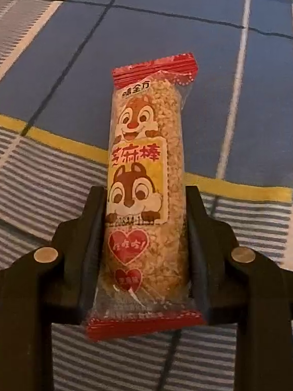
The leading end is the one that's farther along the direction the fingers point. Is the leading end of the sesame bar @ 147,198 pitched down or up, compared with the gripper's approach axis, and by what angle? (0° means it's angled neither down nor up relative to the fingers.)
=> up by 38°
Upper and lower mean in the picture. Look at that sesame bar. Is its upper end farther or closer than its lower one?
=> farther
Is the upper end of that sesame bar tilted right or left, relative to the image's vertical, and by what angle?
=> 0°
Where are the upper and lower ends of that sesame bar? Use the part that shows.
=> 147,52 and 146,343
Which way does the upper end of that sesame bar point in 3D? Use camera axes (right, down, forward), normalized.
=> [0.00, -0.93, 0.36]
